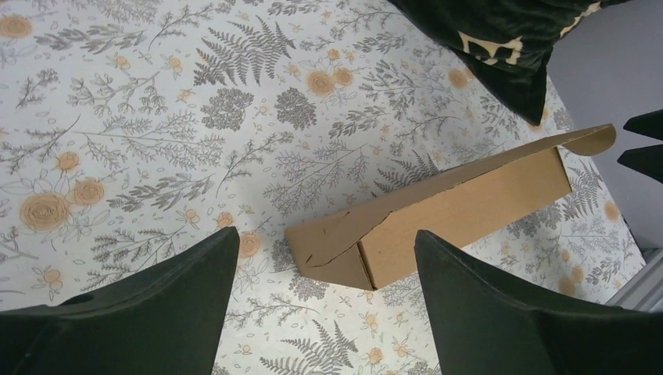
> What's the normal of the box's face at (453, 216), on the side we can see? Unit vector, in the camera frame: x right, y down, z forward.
x=0.41, y=-0.06, z=-0.91
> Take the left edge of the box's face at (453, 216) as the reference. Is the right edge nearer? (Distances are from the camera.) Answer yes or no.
No.
